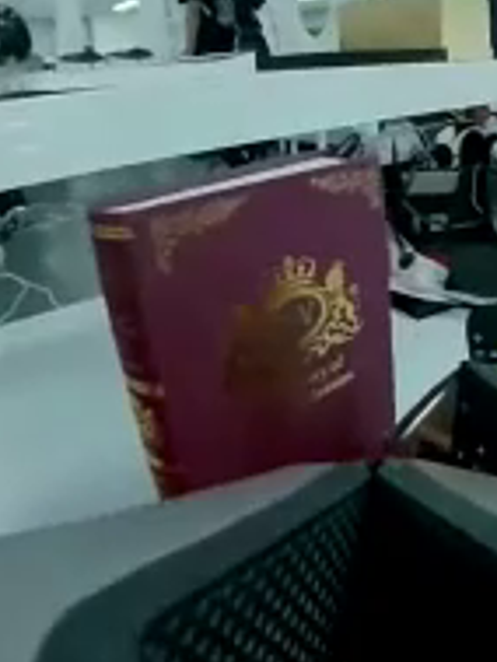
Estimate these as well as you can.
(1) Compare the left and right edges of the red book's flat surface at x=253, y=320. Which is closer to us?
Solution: Left.
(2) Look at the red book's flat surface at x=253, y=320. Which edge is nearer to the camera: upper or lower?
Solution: Upper.
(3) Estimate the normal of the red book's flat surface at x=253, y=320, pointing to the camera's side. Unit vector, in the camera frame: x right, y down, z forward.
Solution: x=0.52, y=0.31, z=-0.80
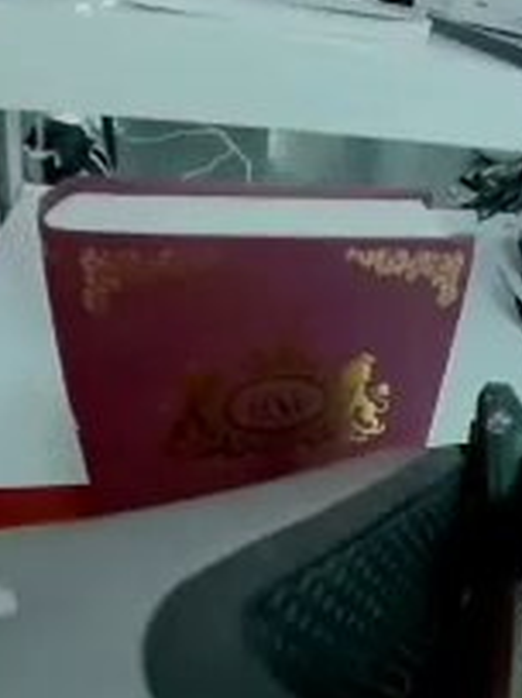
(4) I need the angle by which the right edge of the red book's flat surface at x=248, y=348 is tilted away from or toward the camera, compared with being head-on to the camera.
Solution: 6° away.
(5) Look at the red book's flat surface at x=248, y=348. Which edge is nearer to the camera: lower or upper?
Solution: Upper.
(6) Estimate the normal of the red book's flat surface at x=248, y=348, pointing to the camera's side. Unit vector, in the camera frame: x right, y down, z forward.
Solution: x=0.10, y=0.62, z=-0.78
